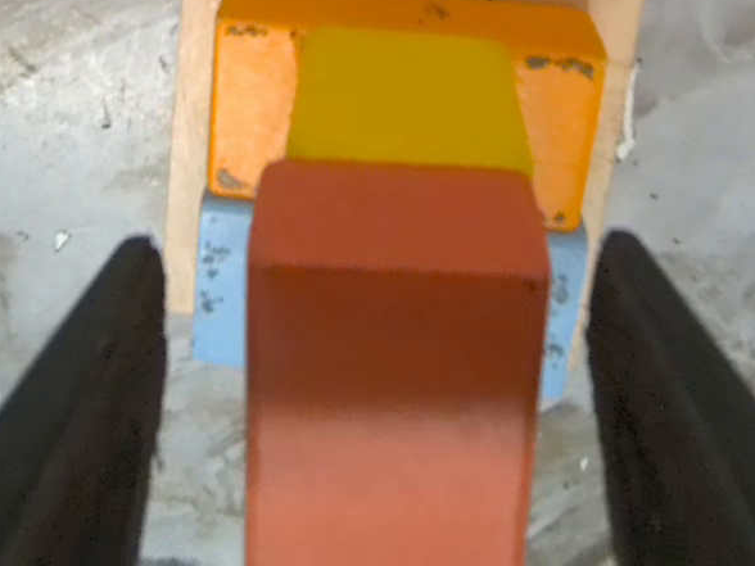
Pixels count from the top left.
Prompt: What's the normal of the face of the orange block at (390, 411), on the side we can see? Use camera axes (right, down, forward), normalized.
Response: (-0.02, 0.61, -0.79)

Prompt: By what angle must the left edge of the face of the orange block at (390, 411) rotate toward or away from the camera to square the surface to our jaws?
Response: Turn it toward the camera by 2 degrees

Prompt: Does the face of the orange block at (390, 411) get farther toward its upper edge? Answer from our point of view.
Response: No

